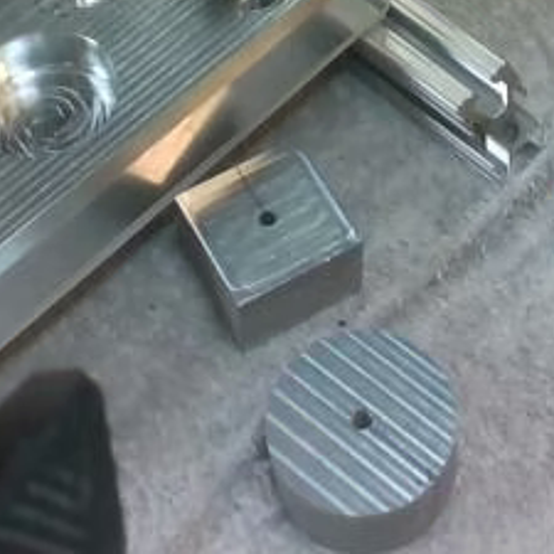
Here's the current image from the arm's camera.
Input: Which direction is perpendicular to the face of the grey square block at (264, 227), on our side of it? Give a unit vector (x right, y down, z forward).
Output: x=-0.06, y=-0.42, z=-0.90
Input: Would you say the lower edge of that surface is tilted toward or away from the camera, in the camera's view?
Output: Toward the camera
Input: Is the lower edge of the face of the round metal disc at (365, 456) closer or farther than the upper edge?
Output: Closer
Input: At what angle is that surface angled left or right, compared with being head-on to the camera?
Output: 3 degrees left
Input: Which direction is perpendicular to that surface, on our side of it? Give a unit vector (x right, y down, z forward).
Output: x=-0.10, y=-0.42, z=-0.90
